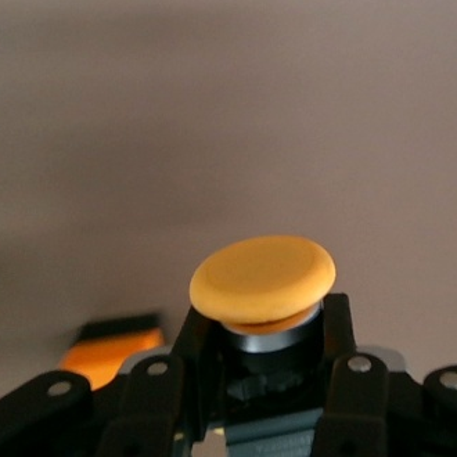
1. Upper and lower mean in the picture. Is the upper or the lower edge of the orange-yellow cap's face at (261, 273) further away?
upper
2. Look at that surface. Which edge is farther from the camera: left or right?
left
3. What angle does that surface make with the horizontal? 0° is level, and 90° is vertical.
87 deg
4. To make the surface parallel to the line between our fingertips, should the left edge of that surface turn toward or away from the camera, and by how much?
turn it 3 deg toward the camera
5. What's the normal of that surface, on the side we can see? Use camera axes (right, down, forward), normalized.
[-0.11, -0.87, -0.47]
